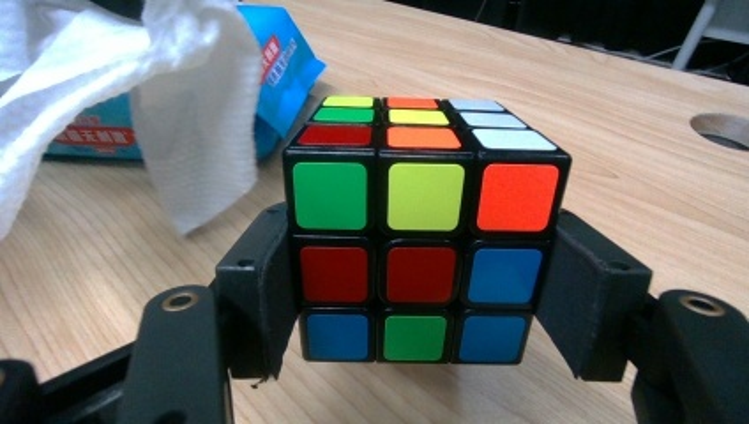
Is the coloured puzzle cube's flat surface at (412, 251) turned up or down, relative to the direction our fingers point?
Down.
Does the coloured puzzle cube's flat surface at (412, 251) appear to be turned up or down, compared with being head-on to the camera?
Down.
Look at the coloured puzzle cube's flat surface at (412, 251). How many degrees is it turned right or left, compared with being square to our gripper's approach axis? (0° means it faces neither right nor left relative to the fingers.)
Right by 1 degree.
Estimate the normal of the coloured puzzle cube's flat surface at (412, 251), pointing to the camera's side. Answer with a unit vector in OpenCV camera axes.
(0.02, 0.45, -0.89)
